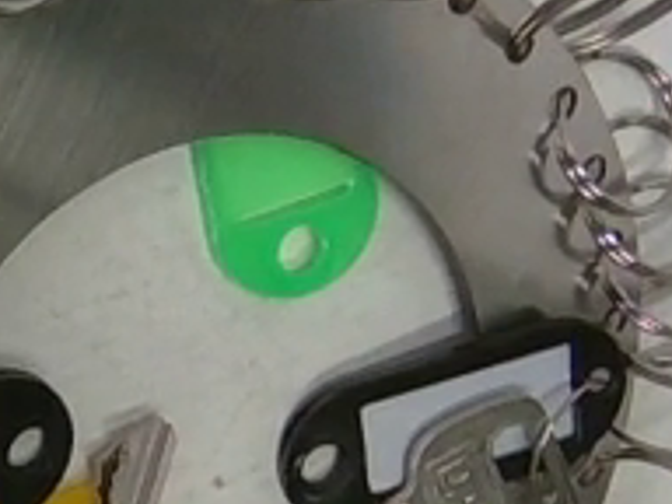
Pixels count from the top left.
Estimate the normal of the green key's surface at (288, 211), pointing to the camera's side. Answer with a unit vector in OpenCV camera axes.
[0.55, 0.23, -0.80]
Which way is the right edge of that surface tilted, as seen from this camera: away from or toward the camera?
away
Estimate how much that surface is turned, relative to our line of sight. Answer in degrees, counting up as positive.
-14
